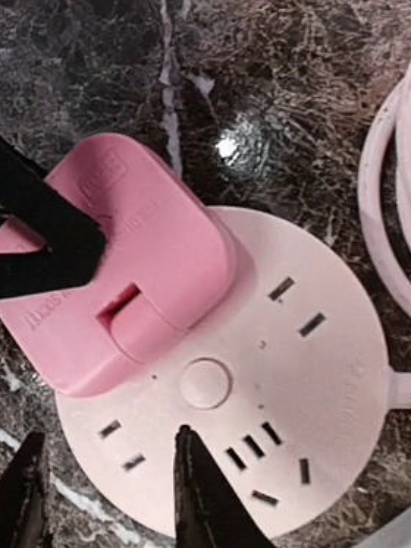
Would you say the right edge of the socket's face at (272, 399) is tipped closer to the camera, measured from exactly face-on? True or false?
true
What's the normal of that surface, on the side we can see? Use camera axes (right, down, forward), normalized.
[-0.30, -0.06, -0.95]
